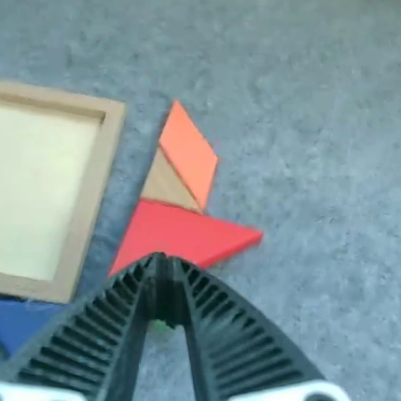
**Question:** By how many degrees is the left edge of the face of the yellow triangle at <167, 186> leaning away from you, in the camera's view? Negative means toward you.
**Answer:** -4

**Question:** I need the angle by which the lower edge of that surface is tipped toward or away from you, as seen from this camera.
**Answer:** toward by 28 deg

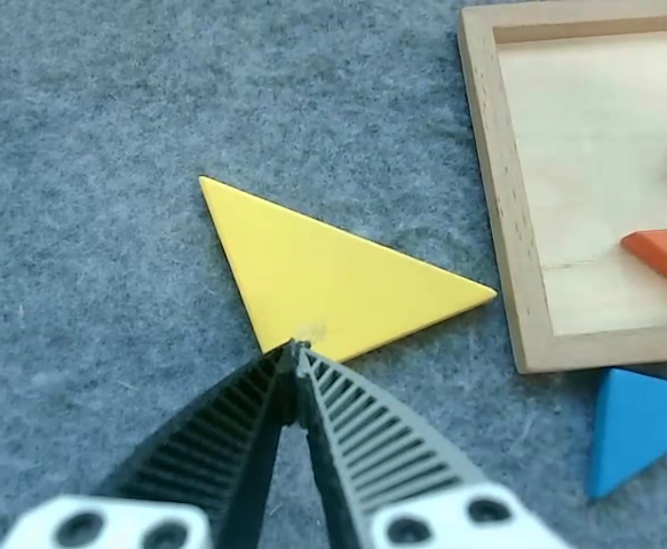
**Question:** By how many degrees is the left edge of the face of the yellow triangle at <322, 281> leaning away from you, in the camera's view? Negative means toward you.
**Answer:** 1

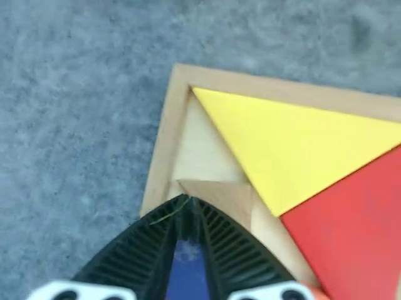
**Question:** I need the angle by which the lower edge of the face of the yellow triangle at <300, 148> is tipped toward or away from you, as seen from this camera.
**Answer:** toward by 5 deg

